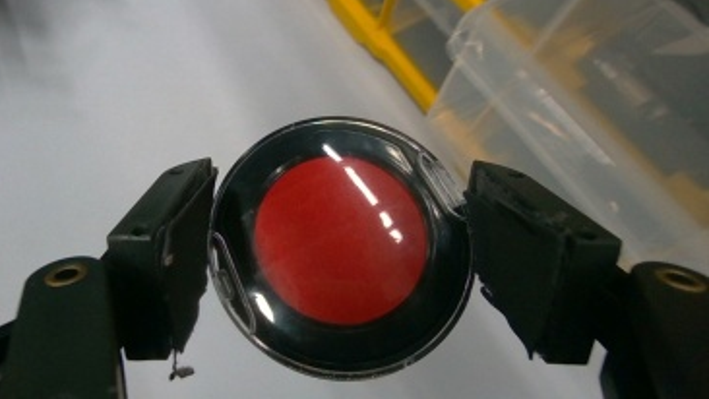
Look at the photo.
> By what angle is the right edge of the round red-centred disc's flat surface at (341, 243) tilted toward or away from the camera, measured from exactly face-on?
3° away
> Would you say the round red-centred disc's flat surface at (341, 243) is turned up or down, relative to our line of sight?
Up
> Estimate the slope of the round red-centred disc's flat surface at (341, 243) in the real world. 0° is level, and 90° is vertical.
6°
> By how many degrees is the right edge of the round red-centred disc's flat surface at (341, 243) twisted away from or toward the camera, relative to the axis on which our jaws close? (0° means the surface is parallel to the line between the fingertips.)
3° toward
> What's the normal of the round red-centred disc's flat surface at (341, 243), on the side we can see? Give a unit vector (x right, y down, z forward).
[0.07, -0.40, -0.92]
